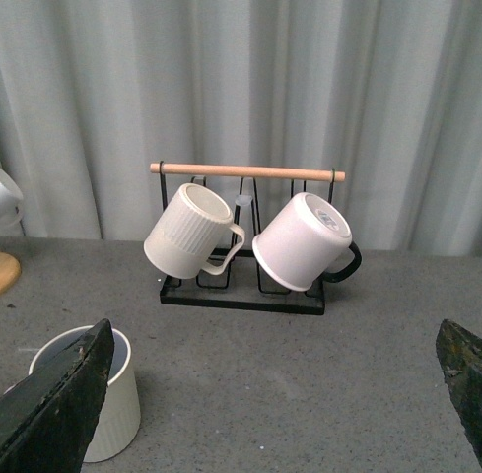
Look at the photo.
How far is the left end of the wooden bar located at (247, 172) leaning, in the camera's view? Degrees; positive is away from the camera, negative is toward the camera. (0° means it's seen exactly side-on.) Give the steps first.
Ends: left (150, 167); right (344, 176)
Axis, right to left (right, down, forward): (-0.99, -0.07, 0.11)
Result: 6
